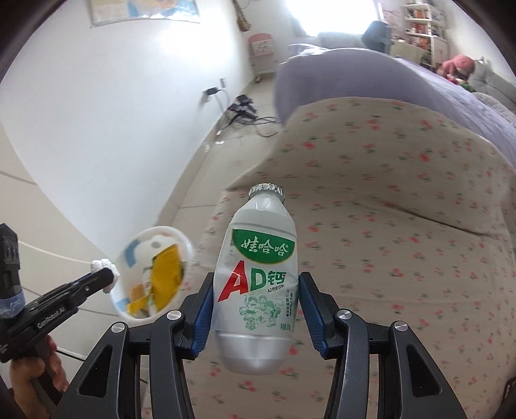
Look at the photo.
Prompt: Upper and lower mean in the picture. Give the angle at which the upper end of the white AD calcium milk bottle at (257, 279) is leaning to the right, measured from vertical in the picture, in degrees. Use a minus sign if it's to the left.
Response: 4

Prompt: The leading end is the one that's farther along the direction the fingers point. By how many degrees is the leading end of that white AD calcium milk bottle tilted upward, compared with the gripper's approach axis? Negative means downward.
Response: 52

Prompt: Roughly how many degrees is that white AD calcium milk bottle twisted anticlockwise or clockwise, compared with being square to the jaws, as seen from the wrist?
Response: 5° clockwise

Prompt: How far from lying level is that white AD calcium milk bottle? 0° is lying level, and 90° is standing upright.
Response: 12°

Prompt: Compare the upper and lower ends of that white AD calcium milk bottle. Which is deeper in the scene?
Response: The upper end

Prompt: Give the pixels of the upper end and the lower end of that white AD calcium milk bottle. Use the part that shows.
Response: (264, 183) and (249, 374)

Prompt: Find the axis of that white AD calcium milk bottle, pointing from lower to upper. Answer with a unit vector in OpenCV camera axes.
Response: (0.07, -0.88, 0.47)

